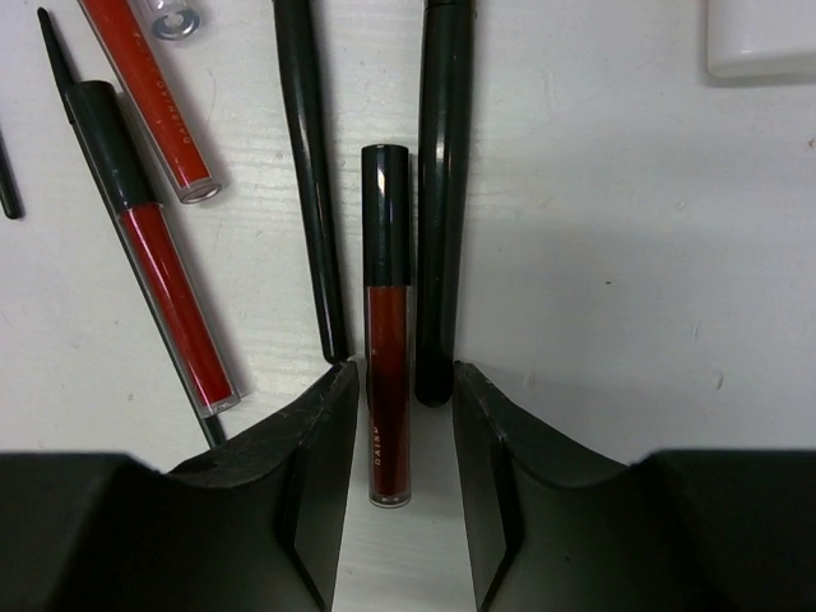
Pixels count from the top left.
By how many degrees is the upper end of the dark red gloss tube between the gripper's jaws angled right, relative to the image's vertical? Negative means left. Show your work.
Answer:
Ends: upper (387, 145); lower (388, 507)
Result: 0
